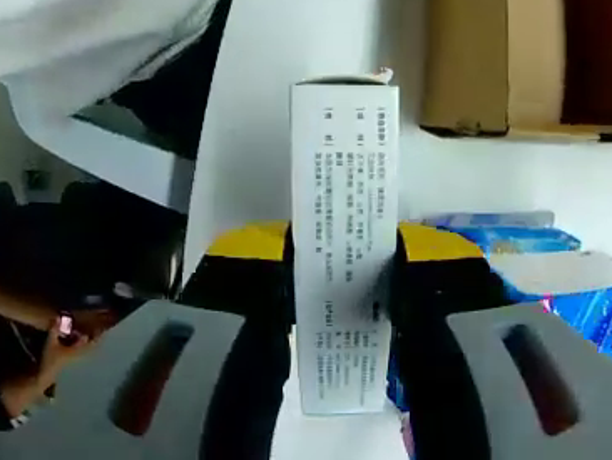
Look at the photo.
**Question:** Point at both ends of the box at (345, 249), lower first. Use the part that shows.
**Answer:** (341, 415) and (346, 77)

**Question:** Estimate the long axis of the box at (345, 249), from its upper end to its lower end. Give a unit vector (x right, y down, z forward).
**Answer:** x=0.00, y=0.95, z=0.32

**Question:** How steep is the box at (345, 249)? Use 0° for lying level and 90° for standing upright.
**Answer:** 1°

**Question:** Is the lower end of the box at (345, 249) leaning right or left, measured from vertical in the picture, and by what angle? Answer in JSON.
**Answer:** {"direction": "left", "degrees": 1}

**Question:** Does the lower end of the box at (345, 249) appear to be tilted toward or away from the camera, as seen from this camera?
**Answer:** away

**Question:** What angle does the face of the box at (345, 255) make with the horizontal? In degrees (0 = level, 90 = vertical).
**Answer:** 11°

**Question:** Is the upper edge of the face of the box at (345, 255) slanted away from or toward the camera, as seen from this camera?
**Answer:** toward

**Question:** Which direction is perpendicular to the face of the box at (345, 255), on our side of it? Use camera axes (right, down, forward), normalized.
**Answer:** x=-0.11, y=0.30, z=-0.95

